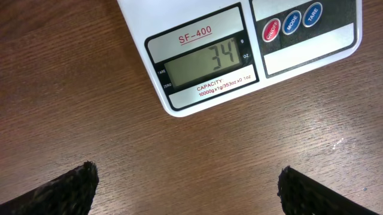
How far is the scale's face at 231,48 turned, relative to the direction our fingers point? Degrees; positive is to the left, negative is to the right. -4
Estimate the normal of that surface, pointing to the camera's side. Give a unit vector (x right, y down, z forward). x=0.06, y=0.34, z=-0.94
